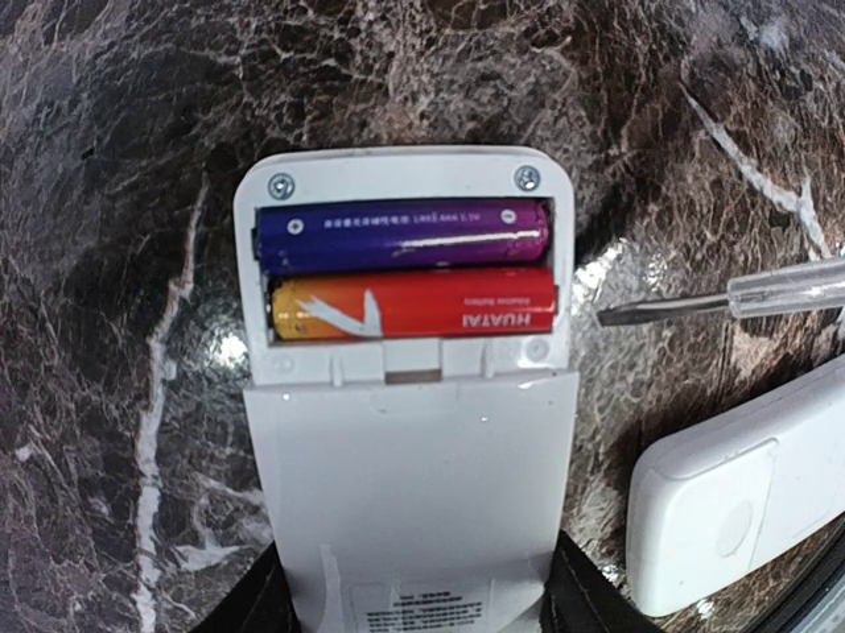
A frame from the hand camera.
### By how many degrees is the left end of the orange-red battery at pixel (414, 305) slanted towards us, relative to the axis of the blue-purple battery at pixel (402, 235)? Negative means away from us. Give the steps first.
Ends: left (272, 311); right (555, 301)
Axis, right to left (right, down, forward): x=-1.00, y=0.04, z=-0.06
Other ends: left (256, 247); right (548, 228)
Other axis, right to left: x=-0.99, y=0.08, z=-0.10
Result: -2

